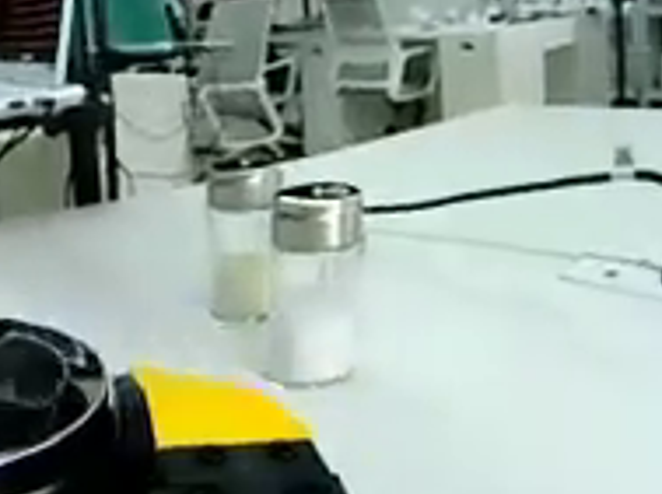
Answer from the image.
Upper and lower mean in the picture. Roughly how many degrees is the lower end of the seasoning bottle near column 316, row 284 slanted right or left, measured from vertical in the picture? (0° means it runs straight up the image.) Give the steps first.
Ends: lower column 307, row 384; upper column 321, row 184
Result: 4° left

